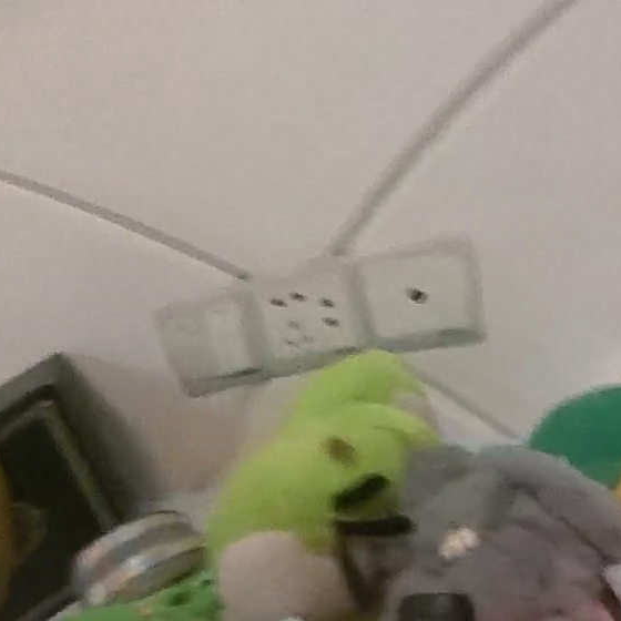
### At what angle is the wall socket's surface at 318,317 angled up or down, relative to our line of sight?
19 degrees down.

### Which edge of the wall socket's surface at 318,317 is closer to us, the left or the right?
Right.

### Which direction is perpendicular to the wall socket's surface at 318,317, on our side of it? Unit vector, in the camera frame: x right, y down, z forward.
x=-0.25, y=0.31, z=-0.92

